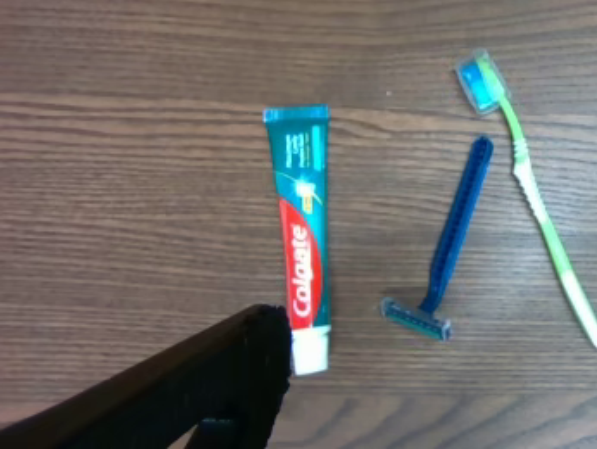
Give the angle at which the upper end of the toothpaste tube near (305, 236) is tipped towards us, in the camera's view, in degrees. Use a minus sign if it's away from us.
-11
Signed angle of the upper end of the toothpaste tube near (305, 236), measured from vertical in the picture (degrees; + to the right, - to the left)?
-4
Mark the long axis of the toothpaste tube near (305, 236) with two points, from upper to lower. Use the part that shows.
(295, 106) and (315, 372)
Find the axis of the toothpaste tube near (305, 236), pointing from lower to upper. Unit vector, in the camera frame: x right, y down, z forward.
x=-0.09, y=-0.98, z=0.19
